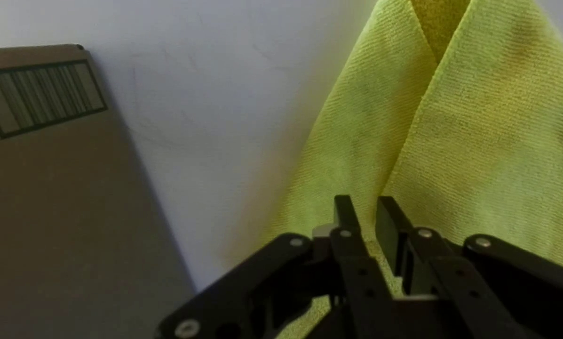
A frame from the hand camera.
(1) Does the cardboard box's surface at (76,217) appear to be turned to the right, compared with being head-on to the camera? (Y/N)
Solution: Y
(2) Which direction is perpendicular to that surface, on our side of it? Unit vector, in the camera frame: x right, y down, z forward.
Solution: (0.90, -0.08, -0.42)
